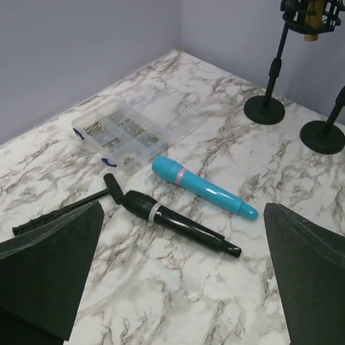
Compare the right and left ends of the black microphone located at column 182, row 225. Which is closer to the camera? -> Right.
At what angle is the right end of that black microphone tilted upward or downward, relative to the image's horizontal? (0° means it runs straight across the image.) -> 26° down.
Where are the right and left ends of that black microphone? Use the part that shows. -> column 241, row 253 and column 124, row 197
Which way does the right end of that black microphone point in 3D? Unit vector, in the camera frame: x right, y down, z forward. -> x=0.88, y=0.39, z=-0.28
